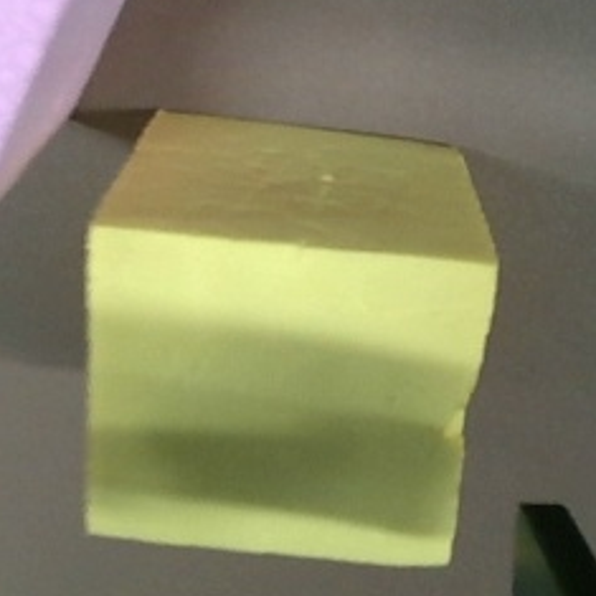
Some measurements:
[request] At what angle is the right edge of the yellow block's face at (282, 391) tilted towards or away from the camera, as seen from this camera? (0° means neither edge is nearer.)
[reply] towards the camera by 4 degrees
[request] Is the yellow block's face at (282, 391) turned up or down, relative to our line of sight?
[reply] down
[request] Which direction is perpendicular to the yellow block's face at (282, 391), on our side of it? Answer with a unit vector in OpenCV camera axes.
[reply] (-0.04, 0.44, -0.89)
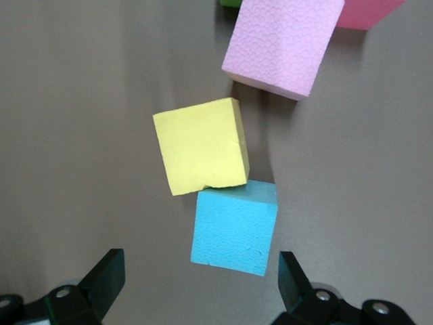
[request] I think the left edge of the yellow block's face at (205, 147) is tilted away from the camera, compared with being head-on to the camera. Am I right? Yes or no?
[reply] yes
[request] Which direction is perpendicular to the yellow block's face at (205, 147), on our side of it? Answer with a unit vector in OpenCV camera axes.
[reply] (-0.15, 0.19, -0.97)
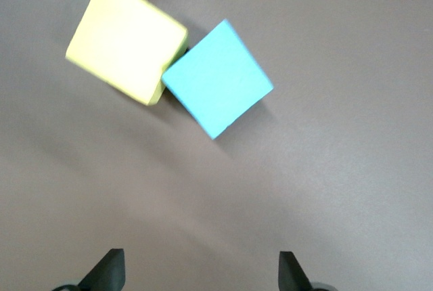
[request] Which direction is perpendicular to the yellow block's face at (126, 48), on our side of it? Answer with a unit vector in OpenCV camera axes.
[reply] (0.10, 0.18, -0.98)
